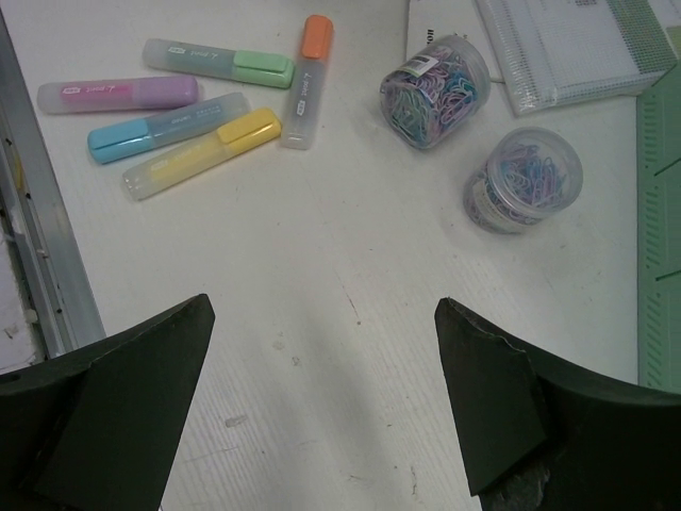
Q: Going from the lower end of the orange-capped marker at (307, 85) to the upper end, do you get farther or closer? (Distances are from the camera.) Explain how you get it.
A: Ends: upper (321, 16); lower (295, 148)
Axis, lower to upper (right, down, forward): x=0.15, y=-0.96, z=0.24
Result: farther
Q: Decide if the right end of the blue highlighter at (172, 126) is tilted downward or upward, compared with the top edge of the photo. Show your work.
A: Ends: right (248, 103); left (90, 151)
Result: upward
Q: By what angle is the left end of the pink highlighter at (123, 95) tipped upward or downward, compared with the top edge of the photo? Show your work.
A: Ends: left (36, 99); right (199, 91)
Result: downward by 3°
